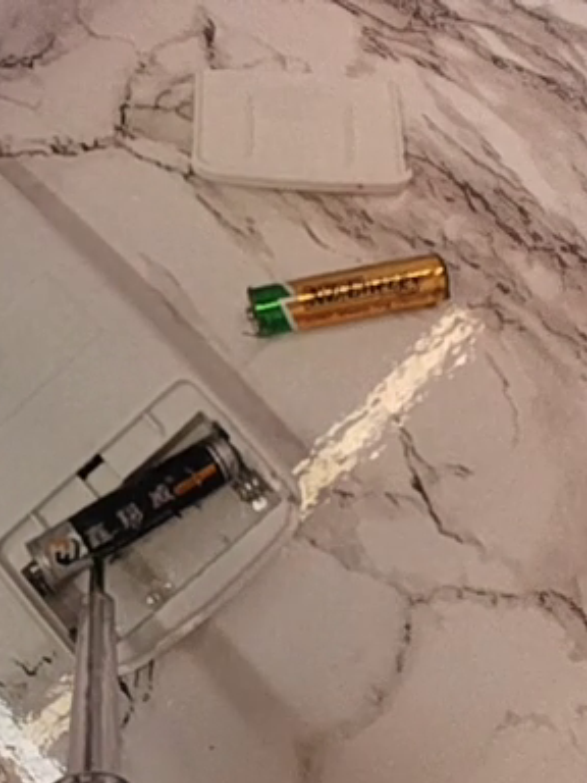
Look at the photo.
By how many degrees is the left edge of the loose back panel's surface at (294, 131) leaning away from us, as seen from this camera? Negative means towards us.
-6
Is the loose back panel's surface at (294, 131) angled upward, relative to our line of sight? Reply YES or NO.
YES
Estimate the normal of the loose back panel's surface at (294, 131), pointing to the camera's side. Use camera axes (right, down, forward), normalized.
[0.10, -0.26, -0.96]
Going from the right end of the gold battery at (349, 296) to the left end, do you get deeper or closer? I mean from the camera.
closer
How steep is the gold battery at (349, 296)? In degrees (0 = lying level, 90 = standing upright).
1 deg
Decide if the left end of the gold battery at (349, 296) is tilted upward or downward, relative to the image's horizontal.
downward
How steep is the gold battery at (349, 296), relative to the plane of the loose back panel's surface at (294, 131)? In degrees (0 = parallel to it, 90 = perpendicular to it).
0 deg
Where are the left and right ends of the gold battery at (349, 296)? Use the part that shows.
(250, 318) and (449, 276)
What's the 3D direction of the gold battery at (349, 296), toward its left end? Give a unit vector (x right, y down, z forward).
[-0.96, 0.23, -0.17]
